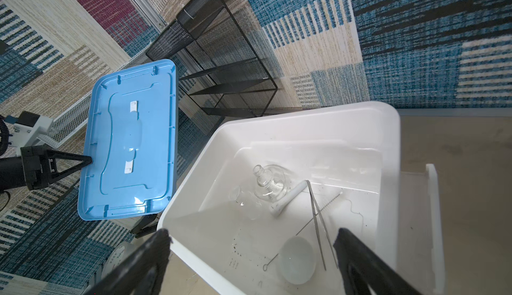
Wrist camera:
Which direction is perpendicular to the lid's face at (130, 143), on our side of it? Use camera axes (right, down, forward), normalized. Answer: (-0.20, -0.21, -0.96)
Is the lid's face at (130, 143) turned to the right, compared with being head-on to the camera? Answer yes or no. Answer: No.
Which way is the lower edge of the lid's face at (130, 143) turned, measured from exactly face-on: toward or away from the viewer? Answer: Toward the viewer.
